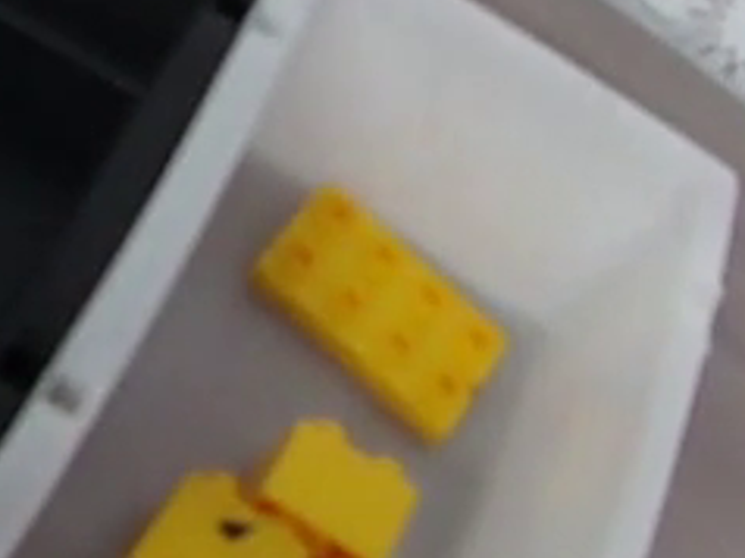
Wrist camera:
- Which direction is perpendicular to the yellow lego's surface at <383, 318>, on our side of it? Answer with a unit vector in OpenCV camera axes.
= x=0.31, y=-0.32, z=-0.90
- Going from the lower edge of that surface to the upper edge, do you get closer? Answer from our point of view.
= No
